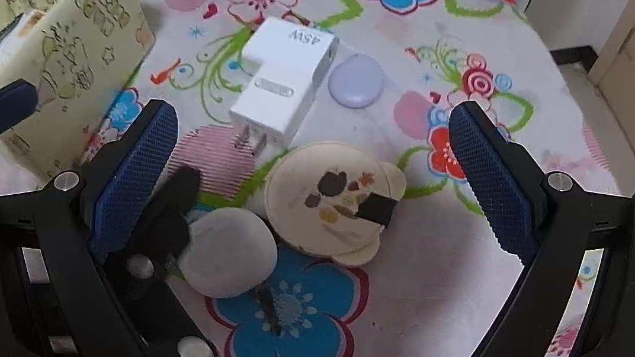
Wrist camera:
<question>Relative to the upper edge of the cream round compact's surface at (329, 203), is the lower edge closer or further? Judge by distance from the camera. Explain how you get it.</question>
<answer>Normal (right, down, forward): x=-0.01, y=-0.39, z=-0.92
Result: Closer</answer>
